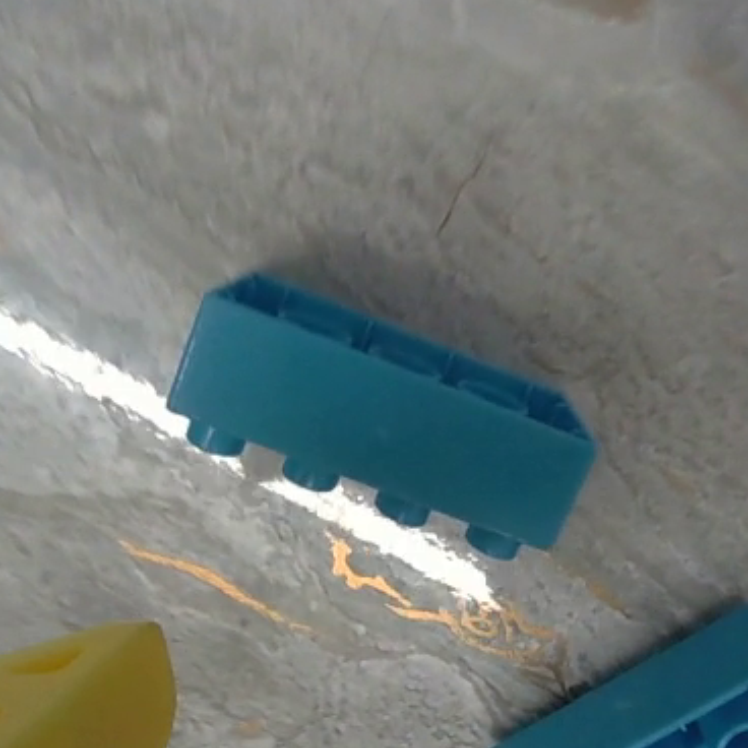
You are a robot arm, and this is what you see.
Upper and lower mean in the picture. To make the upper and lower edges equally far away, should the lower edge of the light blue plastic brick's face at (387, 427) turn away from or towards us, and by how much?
turn it towards us by 17°
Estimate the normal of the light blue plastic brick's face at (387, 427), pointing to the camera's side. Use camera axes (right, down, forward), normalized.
[-0.06, 0.24, -0.97]
